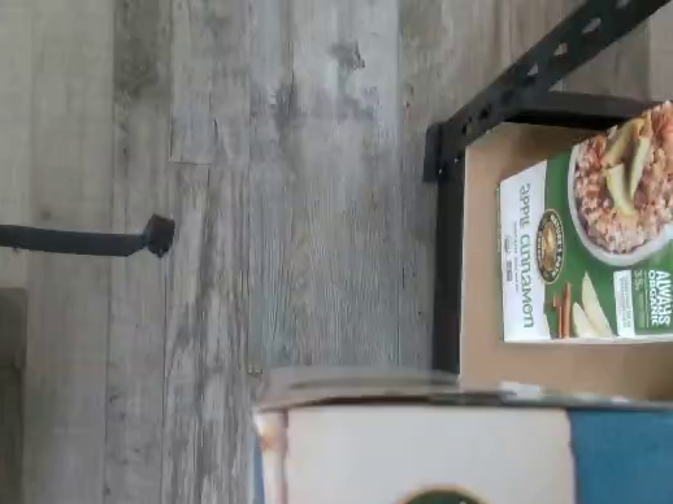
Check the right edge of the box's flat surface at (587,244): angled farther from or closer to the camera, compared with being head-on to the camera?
closer to the camera
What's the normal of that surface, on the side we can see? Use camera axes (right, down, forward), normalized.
x=-0.97, y=-0.01, z=-0.25
